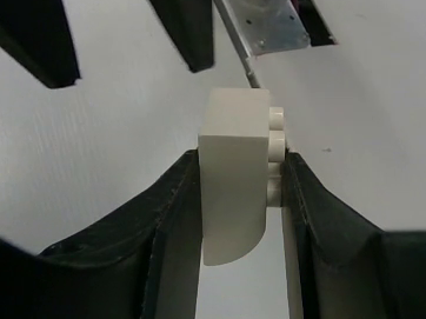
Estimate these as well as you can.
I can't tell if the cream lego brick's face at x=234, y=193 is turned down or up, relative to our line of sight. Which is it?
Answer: Down
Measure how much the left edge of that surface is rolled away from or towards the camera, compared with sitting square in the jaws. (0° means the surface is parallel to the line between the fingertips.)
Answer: 2° away
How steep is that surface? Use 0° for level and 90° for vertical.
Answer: 63°
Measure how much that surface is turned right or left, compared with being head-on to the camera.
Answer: 6° left
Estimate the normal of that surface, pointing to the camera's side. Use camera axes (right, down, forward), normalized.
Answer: x=-0.13, y=0.56, z=-0.82
